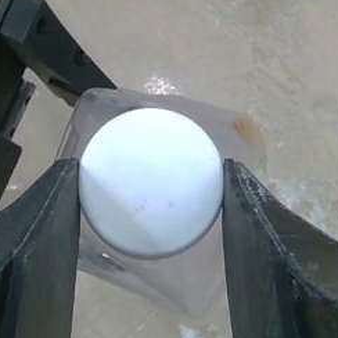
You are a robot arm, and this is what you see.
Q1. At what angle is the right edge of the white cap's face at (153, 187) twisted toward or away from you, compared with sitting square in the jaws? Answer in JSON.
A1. {"direction": "away", "degrees": 3}

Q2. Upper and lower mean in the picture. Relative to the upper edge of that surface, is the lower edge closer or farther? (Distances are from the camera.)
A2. Farther.

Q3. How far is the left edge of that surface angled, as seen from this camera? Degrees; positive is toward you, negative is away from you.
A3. 3

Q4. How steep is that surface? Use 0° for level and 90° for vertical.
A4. 25°.

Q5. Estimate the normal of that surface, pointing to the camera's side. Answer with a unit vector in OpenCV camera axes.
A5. x=0.07, y=0.11, z=-0.99

